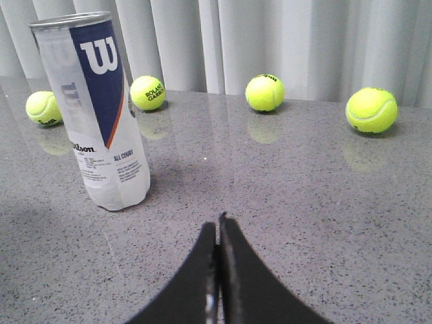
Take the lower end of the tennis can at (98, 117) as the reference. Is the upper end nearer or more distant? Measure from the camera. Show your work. Ends: upper (66, 15); lower (126, 207)
Axis, lower to upper (right, down, forward): [-0.08, -0.81, -0.58]
Result: nearer
